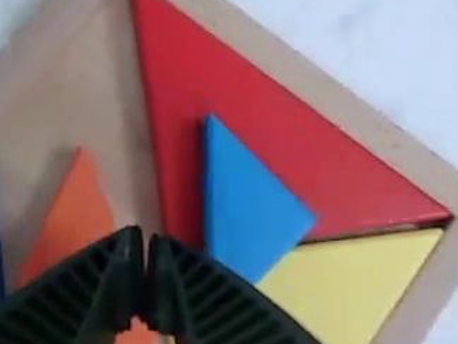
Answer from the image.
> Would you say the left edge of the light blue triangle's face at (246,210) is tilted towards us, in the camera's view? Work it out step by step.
Normal (right, down, forward): (0.25, -0.15, -0.96)
Result: Yes
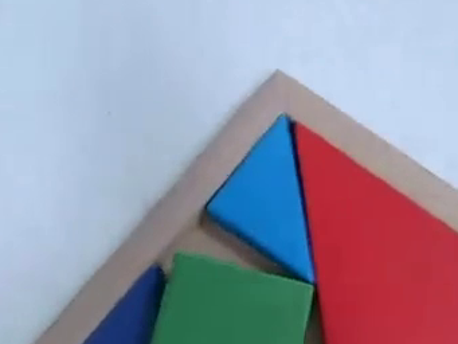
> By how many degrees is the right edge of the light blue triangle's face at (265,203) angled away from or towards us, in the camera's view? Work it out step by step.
Normal (right, down, forward): (-0.13, -0.43, -0.89)
Result: Towards by 5°
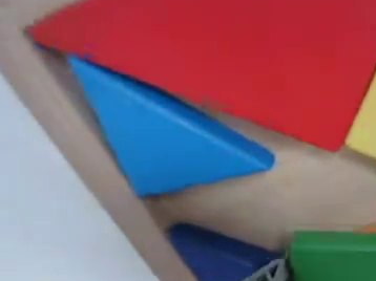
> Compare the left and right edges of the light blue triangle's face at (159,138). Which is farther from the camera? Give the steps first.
Normal (right, down, forward): (-0.29, 0.43, -0.86)
Result: Left
